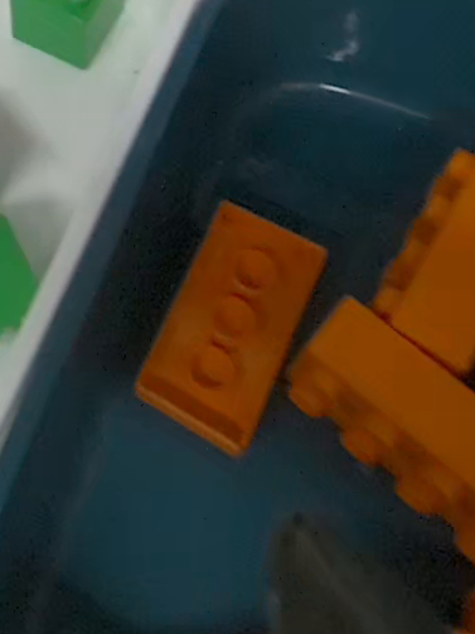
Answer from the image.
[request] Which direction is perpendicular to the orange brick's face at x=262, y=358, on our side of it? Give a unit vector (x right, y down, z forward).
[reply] (0.15, -0.27, -0.95)
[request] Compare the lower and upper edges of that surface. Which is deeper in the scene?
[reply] Upper.
